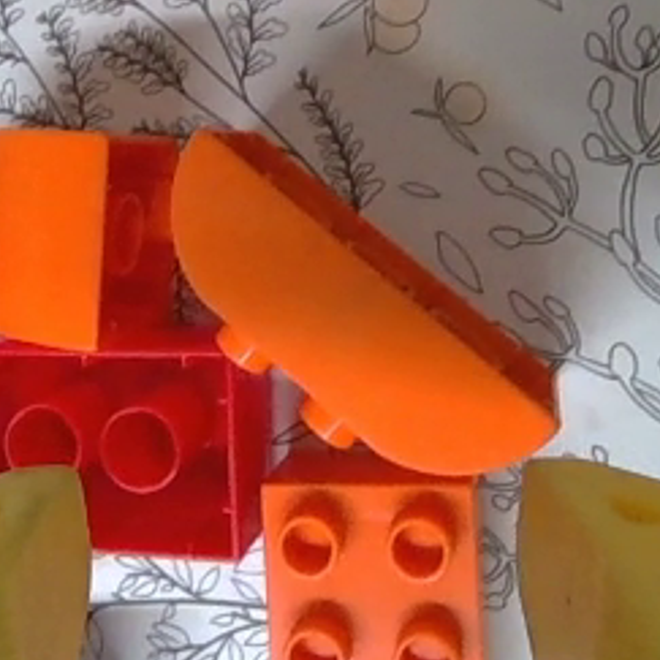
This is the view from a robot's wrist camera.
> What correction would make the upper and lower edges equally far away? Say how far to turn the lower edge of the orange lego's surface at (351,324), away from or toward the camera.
Turn it 9 degrees toward the camera
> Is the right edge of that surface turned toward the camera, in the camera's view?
Yes
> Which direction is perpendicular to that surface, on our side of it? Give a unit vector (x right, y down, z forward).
(-0.19, 0.17, -0.97)
